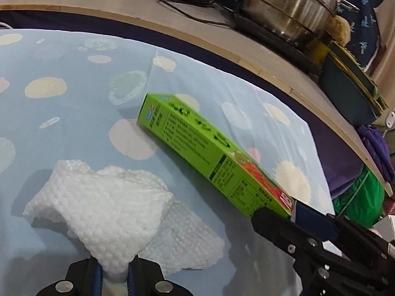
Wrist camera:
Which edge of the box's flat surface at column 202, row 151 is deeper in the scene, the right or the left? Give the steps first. Normal (right, down, forward): [-0.47, 0.15, -0.87]
Result: left
